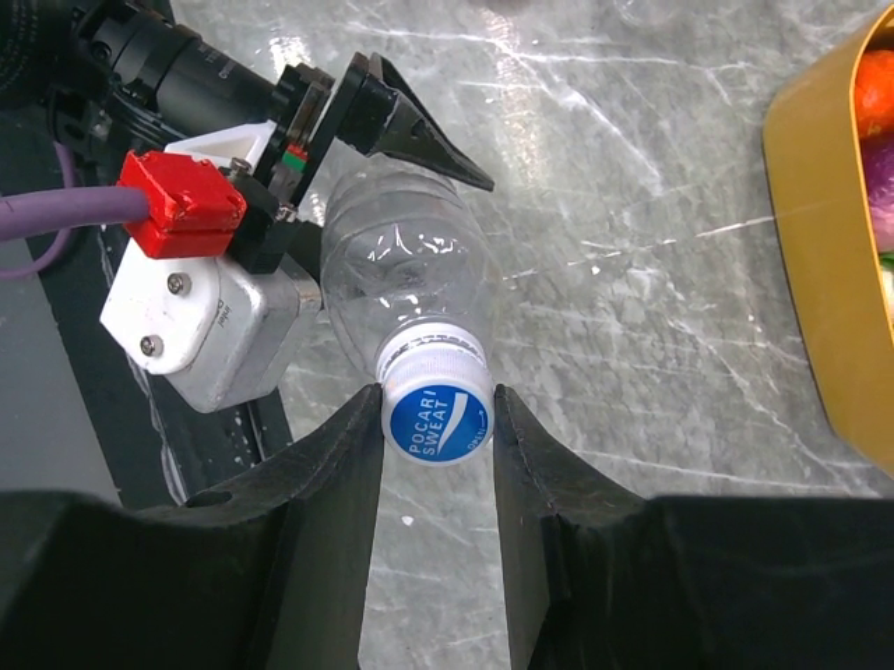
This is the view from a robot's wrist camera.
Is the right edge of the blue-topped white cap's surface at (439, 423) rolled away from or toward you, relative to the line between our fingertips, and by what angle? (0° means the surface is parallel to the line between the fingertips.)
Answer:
6° away from me
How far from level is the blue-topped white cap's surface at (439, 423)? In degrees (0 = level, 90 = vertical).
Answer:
16°
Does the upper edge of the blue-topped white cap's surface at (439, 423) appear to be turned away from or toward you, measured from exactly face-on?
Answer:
toward me
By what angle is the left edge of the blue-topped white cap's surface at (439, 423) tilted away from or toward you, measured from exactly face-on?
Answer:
5° toward me
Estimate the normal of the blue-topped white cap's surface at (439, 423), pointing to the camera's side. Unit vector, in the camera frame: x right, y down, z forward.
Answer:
[0.08, 0.40, -0.91]
